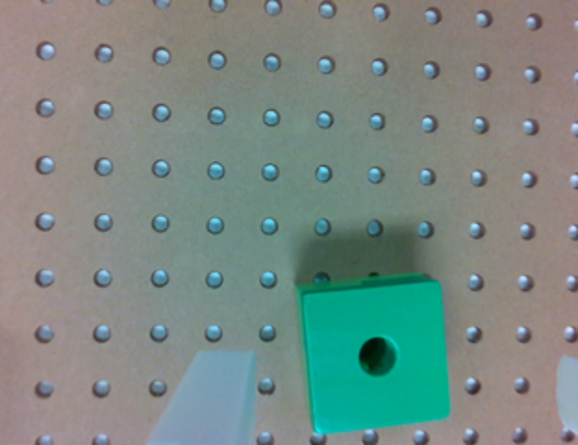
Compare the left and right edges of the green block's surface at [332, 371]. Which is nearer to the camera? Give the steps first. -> Normal (right, down, forward): (0.12, 0.04, -0.99)
Result: The left edge.
